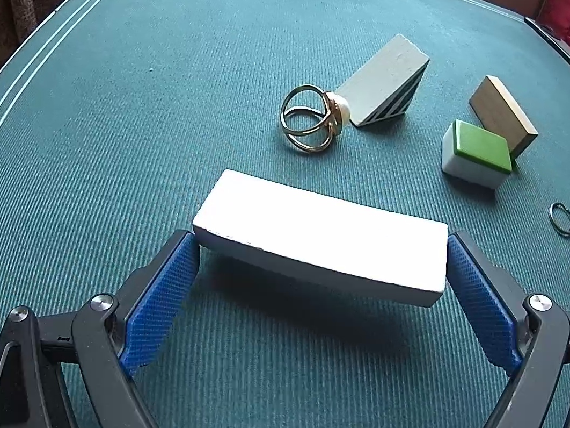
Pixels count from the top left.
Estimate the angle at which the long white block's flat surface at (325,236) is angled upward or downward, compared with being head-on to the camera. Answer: 30 deg up.
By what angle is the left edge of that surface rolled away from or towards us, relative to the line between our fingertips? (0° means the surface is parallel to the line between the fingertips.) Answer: 3 deg towards.
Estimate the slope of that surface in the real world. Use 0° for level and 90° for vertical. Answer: 8 deg.
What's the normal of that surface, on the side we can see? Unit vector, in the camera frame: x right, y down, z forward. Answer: x=-0.01, y=-0.55, z=-0.83
